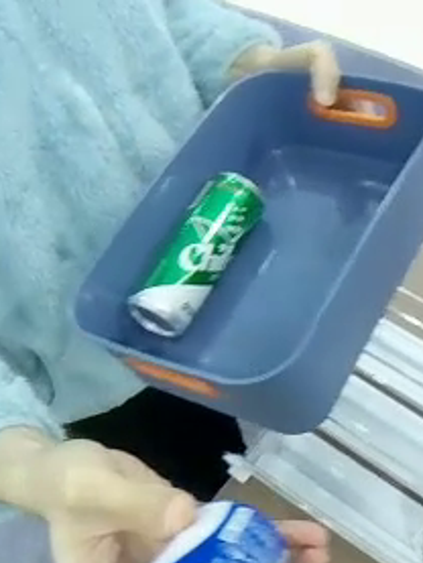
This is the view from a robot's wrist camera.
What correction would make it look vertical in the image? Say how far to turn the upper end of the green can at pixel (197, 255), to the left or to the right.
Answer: turn it left by 33°
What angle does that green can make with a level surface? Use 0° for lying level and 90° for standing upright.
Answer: 3°
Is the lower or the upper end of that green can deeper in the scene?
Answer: upper
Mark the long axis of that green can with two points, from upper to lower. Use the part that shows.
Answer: (248, 180) and (149, 331)
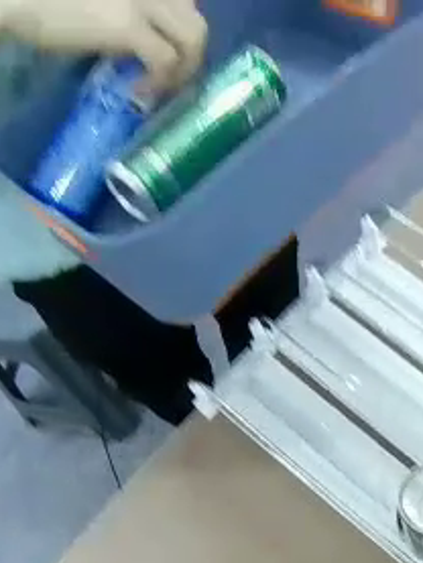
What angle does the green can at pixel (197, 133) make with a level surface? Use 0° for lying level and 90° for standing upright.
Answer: 1°
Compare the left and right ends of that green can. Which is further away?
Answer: right
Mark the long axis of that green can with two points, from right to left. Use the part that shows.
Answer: (279, 67) and (120, 203)
